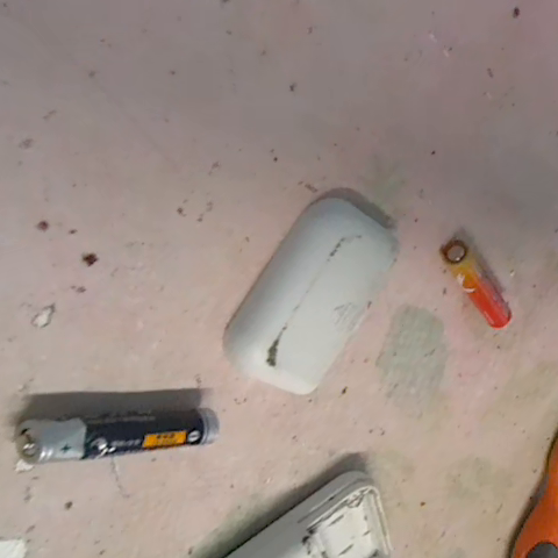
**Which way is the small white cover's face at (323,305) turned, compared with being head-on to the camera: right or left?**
Right.

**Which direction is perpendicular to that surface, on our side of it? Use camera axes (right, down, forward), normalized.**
(0.54, 0.39, -0.74)

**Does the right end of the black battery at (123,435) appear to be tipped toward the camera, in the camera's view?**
No.

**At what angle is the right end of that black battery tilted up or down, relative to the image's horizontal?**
6 degrees up.

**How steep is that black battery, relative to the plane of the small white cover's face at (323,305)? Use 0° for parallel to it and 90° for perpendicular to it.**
1 degree.

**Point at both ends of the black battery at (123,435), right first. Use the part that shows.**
(218,425) and (17,446)

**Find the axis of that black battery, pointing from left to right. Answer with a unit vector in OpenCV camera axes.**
(0.78, 0.05, 0.62)

